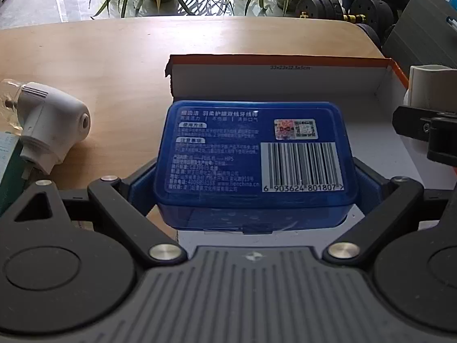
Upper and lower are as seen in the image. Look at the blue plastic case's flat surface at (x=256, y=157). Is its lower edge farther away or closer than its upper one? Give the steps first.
Normal (right, down, forward): [-0.03, -0.47, -0.88]
Result: Closer
